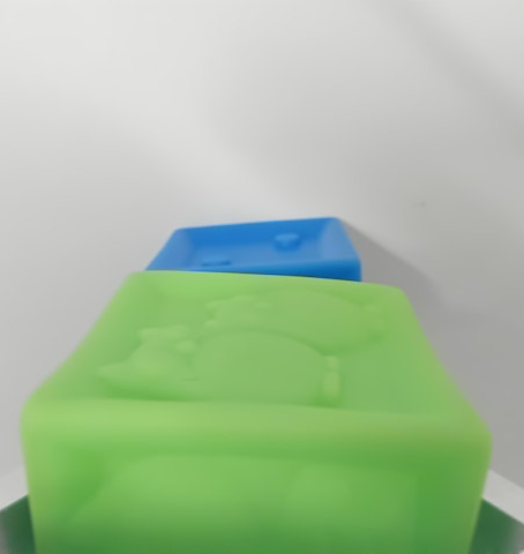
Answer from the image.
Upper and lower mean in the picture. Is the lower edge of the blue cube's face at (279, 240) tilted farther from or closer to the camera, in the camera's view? Closer to the camera
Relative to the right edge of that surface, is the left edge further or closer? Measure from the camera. Further
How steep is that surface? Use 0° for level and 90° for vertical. 87°
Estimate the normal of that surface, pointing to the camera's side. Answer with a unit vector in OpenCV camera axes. (-0.10, -0.94, -0.32)
